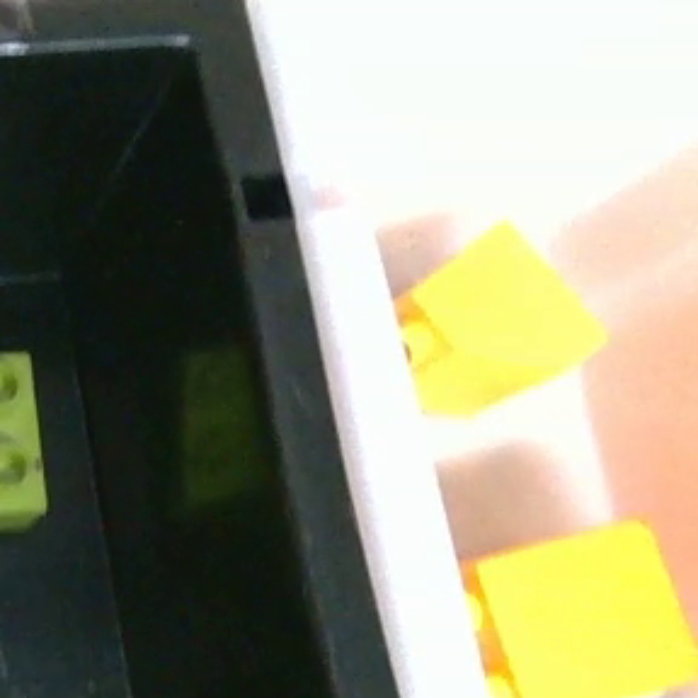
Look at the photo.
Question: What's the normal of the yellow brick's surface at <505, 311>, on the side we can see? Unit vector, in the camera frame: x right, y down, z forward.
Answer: [0.47, -0.31, -0.83]

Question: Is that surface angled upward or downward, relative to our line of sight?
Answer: upward

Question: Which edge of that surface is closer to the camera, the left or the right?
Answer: the left edge

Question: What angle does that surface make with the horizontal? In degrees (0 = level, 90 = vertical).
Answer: 2 deg

